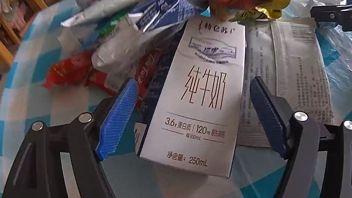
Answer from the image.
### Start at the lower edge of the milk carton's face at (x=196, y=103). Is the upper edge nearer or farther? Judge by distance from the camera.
Farther.

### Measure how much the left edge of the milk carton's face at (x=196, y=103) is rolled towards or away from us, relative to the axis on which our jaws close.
Towards us by 7 degrees.

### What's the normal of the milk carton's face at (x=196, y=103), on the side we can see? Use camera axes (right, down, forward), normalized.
(0.05, -0.39, -0.92)

